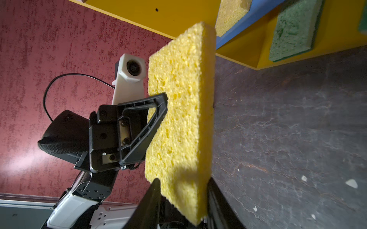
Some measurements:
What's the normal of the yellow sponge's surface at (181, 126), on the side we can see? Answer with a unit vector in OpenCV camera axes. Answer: x=-0.78, y=-0.01, z=-0.62
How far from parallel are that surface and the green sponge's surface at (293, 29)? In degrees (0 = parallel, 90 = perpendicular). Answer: 28 degrees.
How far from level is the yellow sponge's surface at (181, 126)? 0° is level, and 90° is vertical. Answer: 27 degrees.
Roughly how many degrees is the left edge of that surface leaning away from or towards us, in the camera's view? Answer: 53 degrees away from us.
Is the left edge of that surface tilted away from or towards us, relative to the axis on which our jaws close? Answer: Away from us.
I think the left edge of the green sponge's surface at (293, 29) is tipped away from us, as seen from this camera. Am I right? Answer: Yes.
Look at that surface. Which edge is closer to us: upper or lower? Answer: The lower edge.
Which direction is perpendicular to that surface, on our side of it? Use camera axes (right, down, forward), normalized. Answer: x=-0.96, y=-0.21, z=-0.21
